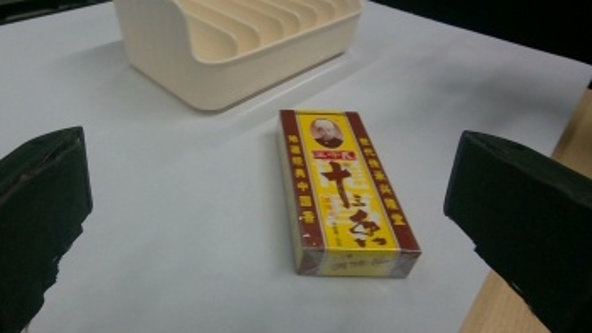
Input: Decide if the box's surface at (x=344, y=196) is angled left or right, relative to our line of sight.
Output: right
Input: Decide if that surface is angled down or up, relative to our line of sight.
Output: up
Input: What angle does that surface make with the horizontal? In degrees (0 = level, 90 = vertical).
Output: 0 deg
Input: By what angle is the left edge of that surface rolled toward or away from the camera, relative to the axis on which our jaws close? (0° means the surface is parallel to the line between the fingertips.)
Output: toward by 2 deg
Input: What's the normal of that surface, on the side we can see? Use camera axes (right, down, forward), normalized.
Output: (0.15, -0.73, -0.67)
